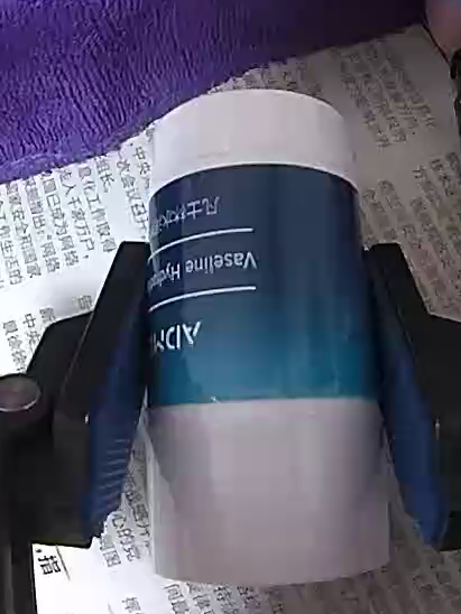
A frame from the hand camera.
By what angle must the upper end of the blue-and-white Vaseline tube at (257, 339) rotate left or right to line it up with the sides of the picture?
turn it right by 2°
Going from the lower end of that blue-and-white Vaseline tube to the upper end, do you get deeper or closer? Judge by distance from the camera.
deeper
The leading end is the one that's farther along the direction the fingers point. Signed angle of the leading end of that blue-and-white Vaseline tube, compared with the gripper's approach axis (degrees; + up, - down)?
47
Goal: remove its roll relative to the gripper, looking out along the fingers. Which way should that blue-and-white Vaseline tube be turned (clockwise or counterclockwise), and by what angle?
turn it clockwise by 2°
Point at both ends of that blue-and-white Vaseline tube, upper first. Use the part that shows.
(249, 90) and (266, 584)
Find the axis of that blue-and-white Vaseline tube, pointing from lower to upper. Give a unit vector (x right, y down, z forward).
(-0.02, -0.98, 0.18)
